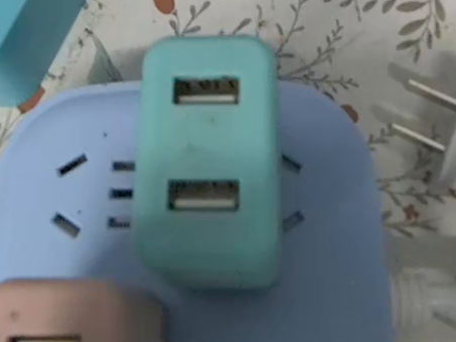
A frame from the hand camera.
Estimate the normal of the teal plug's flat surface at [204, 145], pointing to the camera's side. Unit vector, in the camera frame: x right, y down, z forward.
x=-0.09, y=-0.12, z=-0.99
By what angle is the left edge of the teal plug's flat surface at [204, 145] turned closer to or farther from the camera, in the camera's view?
Farther by 7 degrees
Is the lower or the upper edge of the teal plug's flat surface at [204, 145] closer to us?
Lower
